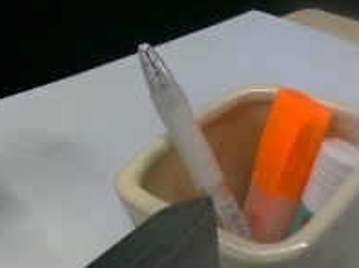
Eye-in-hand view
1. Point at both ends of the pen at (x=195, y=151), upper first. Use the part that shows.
(x=140, y=46) and (x=243, y=244)
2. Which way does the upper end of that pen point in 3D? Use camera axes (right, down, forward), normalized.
x=-0.42, y=-0.90, z=0.05
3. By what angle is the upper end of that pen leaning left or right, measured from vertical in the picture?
Left by 28°
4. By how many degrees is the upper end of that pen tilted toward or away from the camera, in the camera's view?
0°
